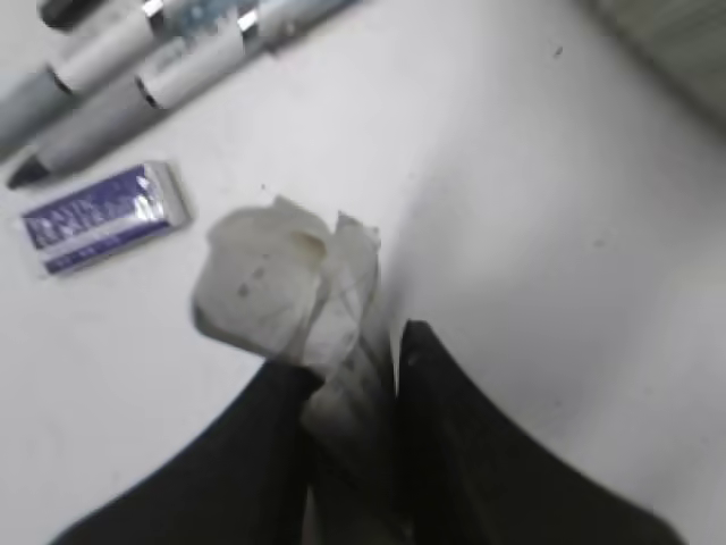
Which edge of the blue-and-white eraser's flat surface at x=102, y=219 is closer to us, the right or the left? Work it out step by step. Normal (right, down, forward): x=-0.10, y=0.23, z=-0.97
Result: right
